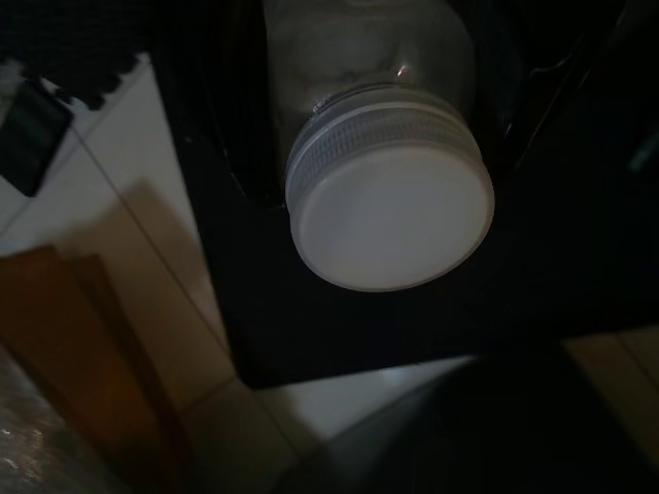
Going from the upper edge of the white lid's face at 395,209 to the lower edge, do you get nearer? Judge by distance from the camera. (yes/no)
no

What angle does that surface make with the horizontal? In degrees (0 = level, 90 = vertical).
40 degrees

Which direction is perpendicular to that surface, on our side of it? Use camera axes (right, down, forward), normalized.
[0.03, 0.67, -0.74]

